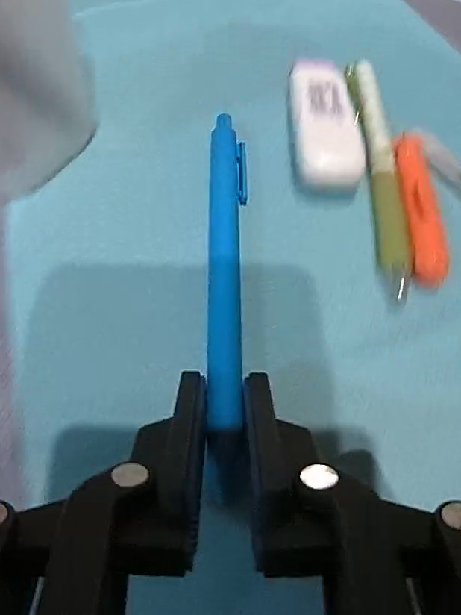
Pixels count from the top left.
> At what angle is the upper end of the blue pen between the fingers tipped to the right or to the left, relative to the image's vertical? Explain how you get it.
Ends: upper 227,114; lower 223,501
Result: right by 1 degree
